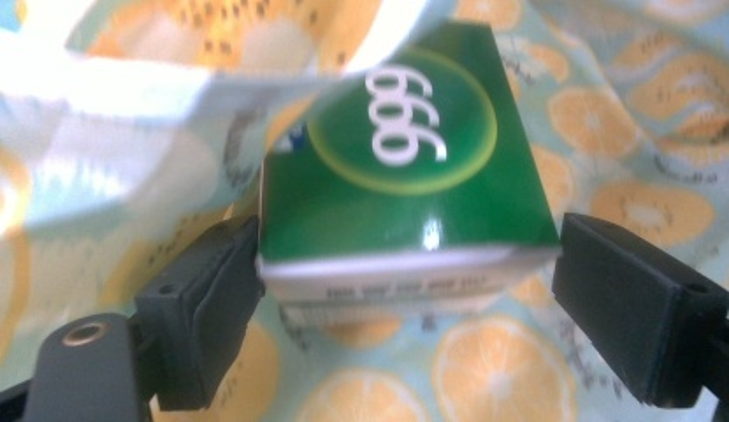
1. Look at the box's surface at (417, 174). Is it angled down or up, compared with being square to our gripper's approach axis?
up
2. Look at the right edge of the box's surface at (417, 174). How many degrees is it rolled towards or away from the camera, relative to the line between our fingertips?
1 deg away
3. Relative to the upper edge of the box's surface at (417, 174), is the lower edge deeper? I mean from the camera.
no
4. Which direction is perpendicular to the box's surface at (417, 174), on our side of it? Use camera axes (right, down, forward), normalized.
(0.00, -0.38, -0.92)
